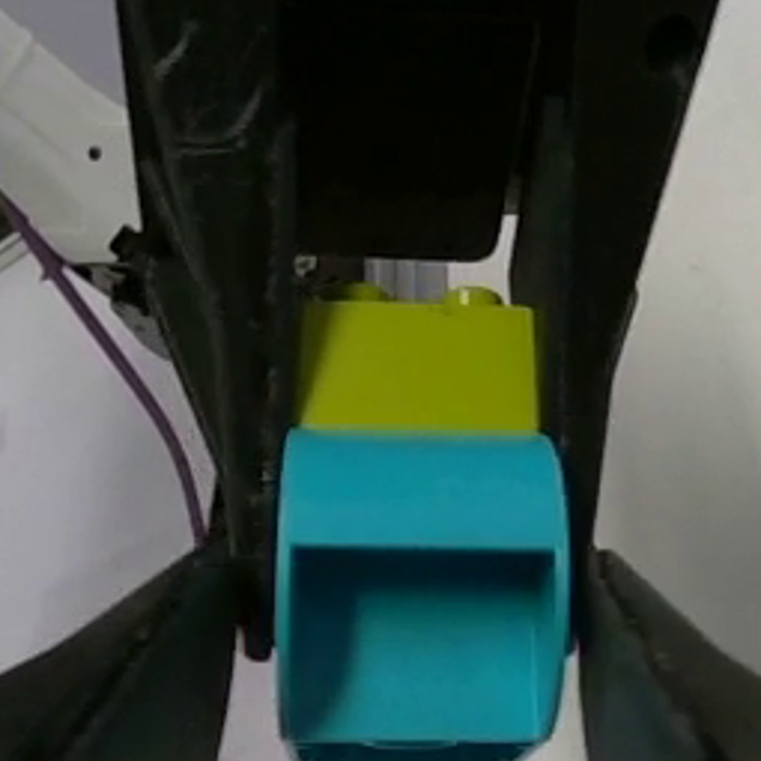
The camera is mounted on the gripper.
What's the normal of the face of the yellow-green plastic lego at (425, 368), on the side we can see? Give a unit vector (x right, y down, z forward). [0.01, -0.50, -0.87]
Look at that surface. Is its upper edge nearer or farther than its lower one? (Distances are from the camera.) Farther.
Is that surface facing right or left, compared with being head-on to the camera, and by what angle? Right by 3 degrees.
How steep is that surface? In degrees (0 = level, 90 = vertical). 41 degrees.
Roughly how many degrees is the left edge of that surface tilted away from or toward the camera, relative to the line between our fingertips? Toward the camera by 4 degrees.
